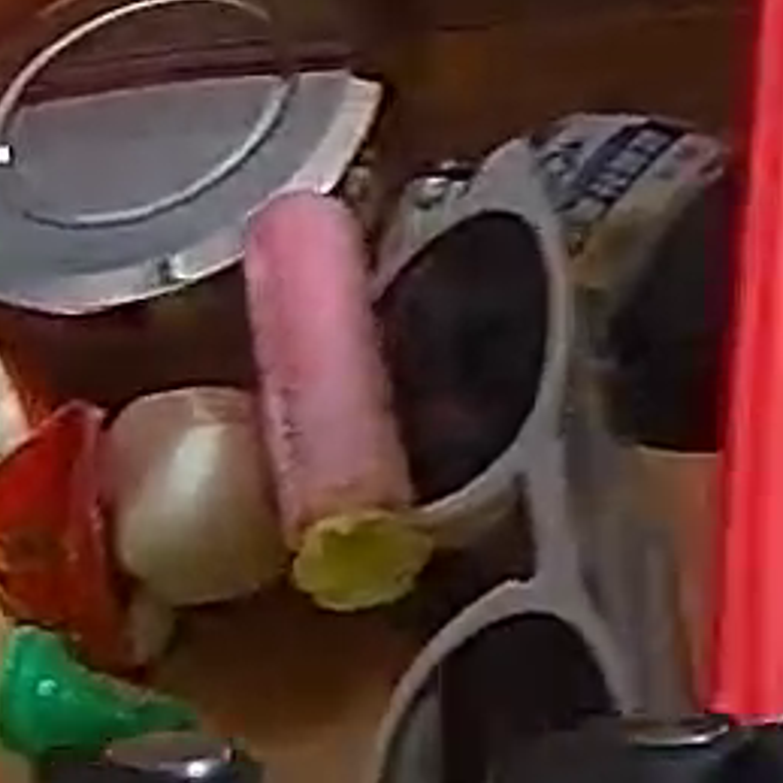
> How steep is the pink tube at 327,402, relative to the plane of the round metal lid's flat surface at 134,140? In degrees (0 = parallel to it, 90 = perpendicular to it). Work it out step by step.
Ends: upper 293,194; lower 367,609
Axis, lower to upper (right, down, forward): (-0.14, -0.70, 0.70)
Other normal: (-0.29, -0.65, -0.70)
Result: 0 degrees.
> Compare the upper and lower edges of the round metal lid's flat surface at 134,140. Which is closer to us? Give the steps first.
Normal (right, down, forward): (-0.29, -0.65, -0.70)
Result: Lower.
